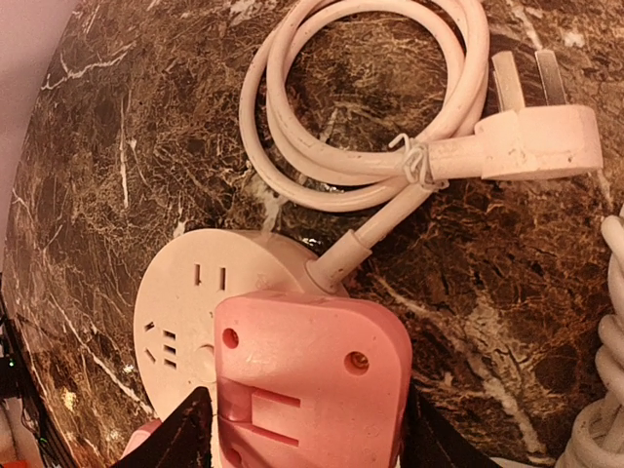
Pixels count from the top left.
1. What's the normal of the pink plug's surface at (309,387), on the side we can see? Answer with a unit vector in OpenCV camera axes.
(-0.44, -0.03, -0.90)
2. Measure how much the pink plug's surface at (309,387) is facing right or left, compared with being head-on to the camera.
Left by 29 degrees.
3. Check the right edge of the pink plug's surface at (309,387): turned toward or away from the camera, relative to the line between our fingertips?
Toward the camera.
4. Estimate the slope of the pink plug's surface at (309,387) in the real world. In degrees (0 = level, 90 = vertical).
1 degree.
